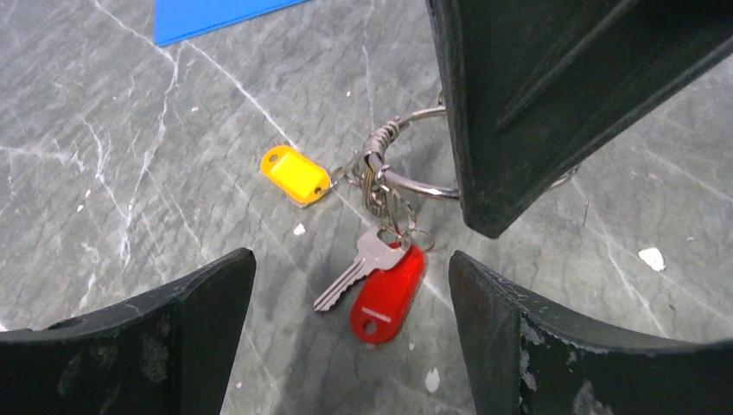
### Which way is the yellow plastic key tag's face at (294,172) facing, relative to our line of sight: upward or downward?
Up.

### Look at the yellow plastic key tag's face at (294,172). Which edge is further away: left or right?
Left.

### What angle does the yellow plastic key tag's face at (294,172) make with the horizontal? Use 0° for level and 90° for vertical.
3°.

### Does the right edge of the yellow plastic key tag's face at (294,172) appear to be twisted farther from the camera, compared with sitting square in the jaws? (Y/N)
N

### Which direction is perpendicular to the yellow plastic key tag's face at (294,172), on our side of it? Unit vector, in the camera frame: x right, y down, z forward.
x=-0.21, y=-0.47, z=-0.86

